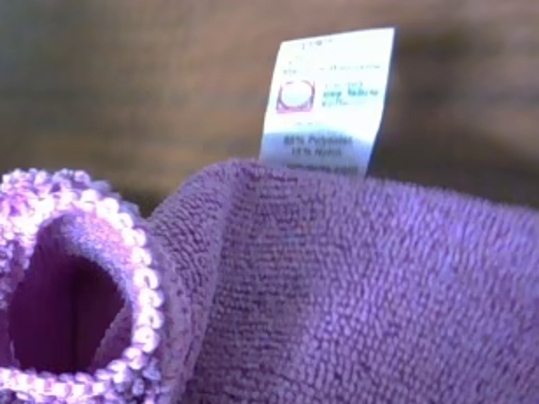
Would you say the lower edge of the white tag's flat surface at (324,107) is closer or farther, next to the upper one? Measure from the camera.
Closer
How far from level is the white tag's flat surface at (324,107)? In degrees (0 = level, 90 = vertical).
2 degrees
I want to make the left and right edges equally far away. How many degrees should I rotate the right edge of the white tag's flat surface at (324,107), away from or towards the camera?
Turn it 8 degrees away from the camera
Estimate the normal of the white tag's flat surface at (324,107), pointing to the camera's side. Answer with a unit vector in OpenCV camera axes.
x=-0.17, y=-0.35, z=-0.92
